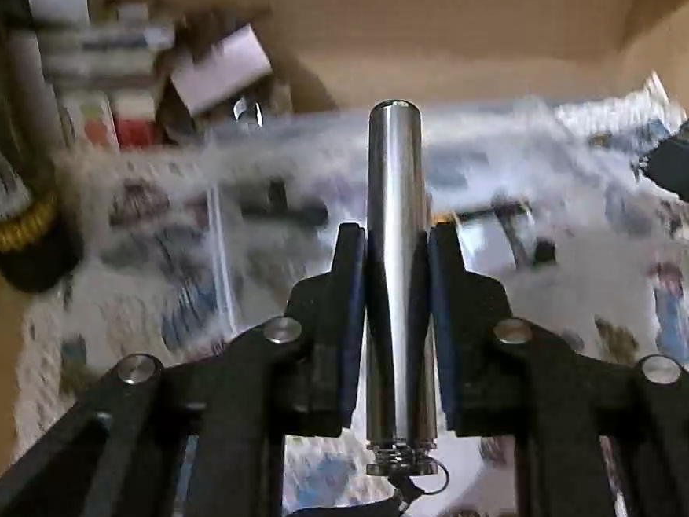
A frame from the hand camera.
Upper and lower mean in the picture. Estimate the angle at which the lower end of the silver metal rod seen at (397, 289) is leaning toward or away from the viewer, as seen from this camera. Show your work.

Ends: lower (402, 475); upper (393, 100)
Axis, upper to lower (right, down, forward): x=-0.04, y=0.91, z=-0.42
Result: 25° toward

